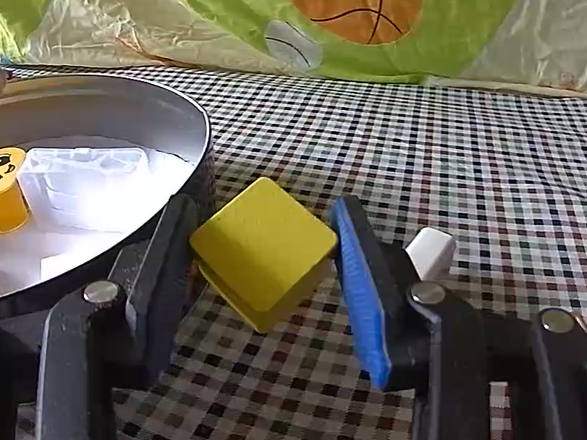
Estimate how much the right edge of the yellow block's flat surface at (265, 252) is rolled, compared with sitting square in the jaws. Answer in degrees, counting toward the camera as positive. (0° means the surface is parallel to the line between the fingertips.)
1
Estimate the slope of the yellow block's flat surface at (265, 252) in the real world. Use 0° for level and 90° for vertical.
29°
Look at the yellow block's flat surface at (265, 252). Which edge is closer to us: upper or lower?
the lower edge
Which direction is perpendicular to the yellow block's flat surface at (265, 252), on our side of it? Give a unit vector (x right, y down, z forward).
(0.04, -0.39, -0.92)
